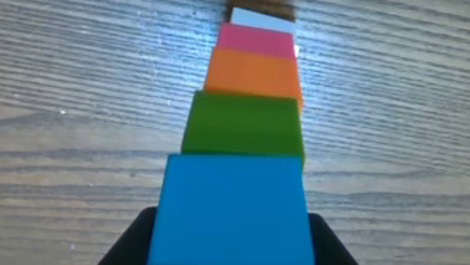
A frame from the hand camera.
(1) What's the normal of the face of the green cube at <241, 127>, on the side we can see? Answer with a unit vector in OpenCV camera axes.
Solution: [0.06, -0.82, -0.57]
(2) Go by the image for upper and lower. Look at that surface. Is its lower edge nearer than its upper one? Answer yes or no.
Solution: yes
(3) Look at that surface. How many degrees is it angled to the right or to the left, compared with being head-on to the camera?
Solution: 7 degrees right
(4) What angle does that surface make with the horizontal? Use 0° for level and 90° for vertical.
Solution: 87 degrees
